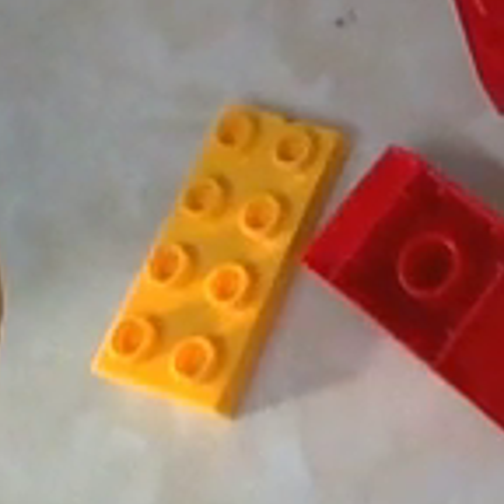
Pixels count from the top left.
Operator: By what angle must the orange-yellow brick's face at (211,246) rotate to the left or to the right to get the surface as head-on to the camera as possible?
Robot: turn it 22° right
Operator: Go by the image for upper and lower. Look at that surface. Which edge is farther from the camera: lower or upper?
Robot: upper
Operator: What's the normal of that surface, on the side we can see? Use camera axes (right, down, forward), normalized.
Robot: [-0.34, -0.31, -0.89]
